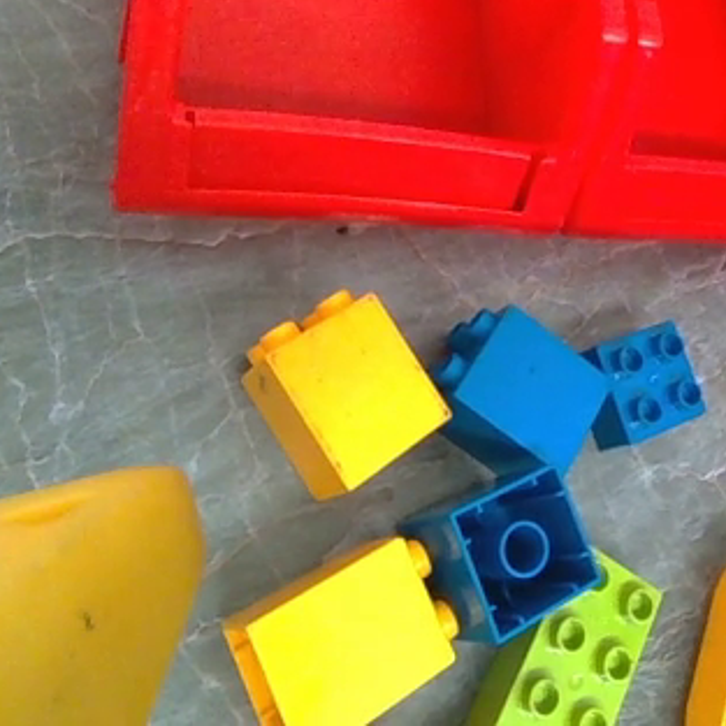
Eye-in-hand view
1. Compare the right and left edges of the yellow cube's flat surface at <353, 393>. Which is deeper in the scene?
The right edge
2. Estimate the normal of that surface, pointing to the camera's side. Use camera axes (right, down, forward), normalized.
(0.28, -0.19, -0.94)
